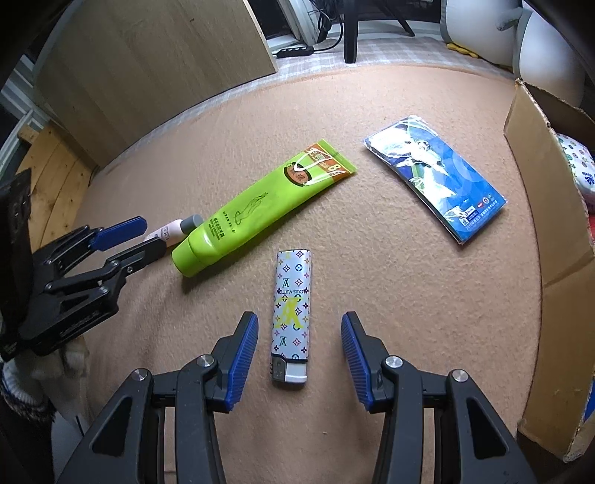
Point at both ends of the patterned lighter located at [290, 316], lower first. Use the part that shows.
[285, 384] and [295, 248]
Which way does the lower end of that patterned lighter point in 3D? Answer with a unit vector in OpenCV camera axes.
x=-0.07, y=0.93, z=-0.37
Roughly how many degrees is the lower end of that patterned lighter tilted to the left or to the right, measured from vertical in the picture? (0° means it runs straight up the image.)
left by 4 deg
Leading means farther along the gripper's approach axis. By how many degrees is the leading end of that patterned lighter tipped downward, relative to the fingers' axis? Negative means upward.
-57
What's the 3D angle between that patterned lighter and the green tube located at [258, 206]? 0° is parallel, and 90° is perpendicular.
51 deg
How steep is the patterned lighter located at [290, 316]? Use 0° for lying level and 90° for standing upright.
0 deg
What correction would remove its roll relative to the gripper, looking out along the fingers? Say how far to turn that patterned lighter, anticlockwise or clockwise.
turn it anticlockwise by 4 deg
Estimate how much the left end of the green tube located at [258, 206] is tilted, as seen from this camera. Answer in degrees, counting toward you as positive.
3
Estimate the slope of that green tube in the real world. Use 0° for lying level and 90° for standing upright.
6 deg
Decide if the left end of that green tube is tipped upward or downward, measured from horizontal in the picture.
down
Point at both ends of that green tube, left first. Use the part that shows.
[177, 269] and [345, 150]
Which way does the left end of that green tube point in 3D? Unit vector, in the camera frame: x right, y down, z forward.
x=-0.81, y=0.58, z=-0.09
